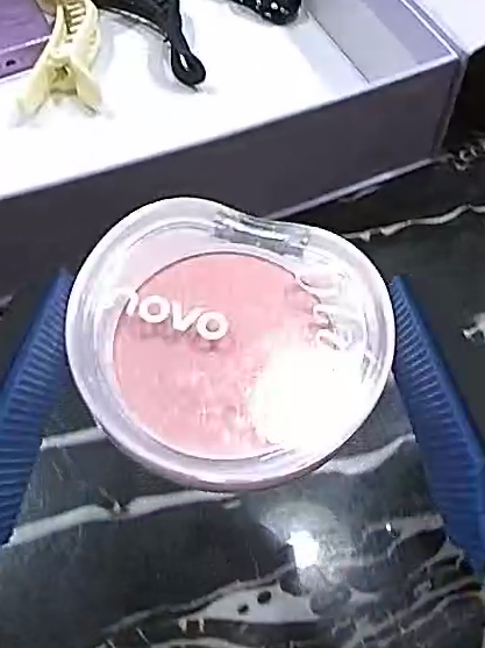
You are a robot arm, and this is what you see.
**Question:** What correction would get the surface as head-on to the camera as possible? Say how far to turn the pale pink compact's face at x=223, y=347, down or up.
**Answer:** turn it 19 deg down

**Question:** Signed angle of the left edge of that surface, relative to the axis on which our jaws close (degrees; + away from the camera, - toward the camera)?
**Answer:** 2

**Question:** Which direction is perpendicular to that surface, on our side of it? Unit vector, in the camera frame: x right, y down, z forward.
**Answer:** (0.01, -0.35, -0.94)

